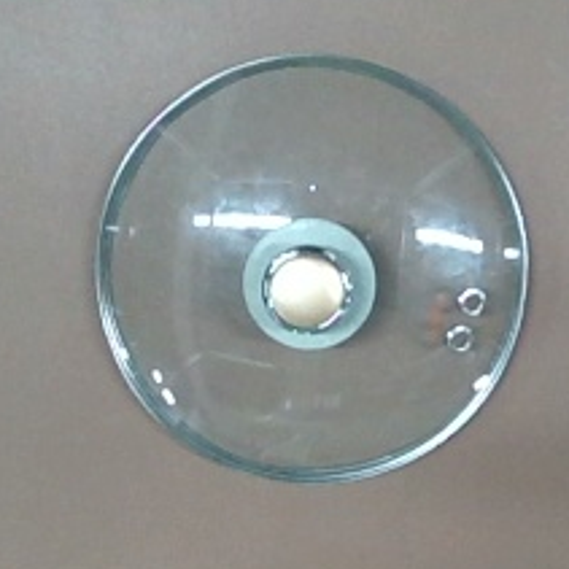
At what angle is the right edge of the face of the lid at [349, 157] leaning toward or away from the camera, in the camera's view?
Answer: 1° toward
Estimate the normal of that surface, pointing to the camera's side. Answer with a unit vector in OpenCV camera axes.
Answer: [-0.07, 0.14, -0.99]
